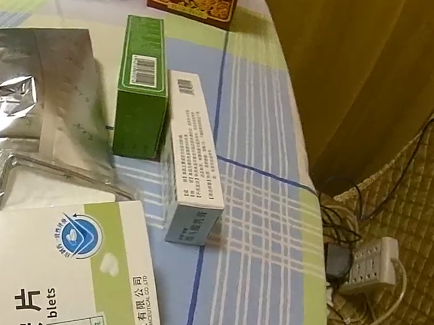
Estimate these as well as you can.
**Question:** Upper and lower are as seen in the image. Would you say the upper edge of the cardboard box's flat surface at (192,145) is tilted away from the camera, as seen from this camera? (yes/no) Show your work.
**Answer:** Normal (right, down, forward): [0.30, -0.67, -0.68]
Result: yes

